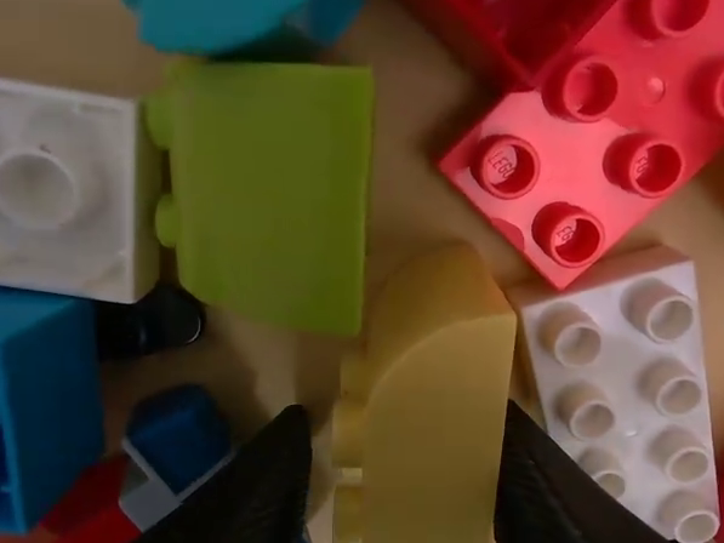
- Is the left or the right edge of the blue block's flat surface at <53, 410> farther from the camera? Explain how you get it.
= Normal (right, down, forward): x=0.99, y=0.10, z=-0.08
Result: Right.
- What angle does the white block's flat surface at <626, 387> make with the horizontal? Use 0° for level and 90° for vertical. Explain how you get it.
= Normal (right, down, forward): x=-0.05, y=0.32, z=-0.95
Up: x=-0.02, y=0.35, z=-0.94
Result: 2°.
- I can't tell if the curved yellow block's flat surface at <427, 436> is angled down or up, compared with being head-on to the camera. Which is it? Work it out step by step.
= Normal (right, down, forward): x=-0.09, y=0.34, z=-0.94
Result: Down.
